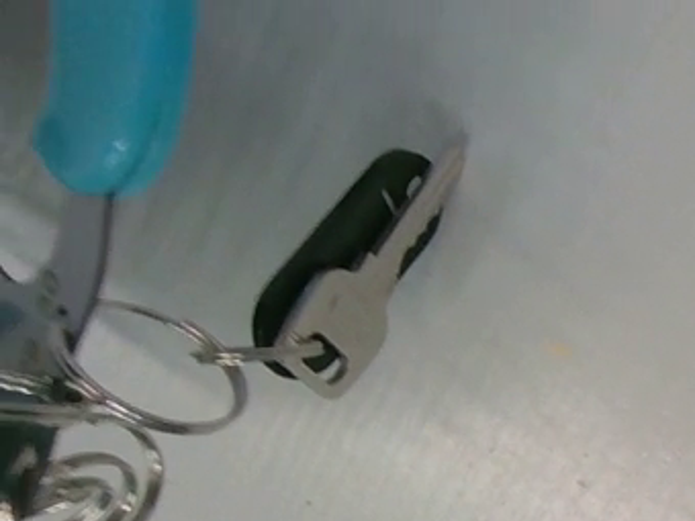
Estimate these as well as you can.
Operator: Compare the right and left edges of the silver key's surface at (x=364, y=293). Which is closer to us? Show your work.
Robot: Normal (right, down, forward): (0.79, 0.30, -0.54)
Result: left
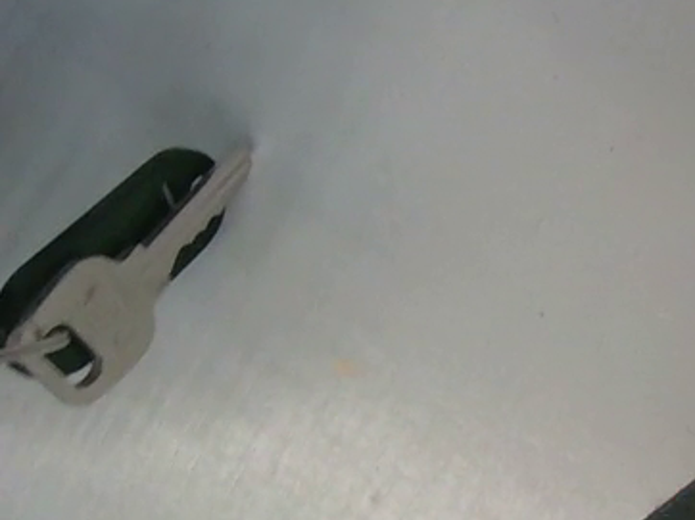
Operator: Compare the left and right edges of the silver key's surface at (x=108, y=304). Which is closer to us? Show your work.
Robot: Normal (right, down, forward): (0.87, 0.28, -0.40)
Result: left
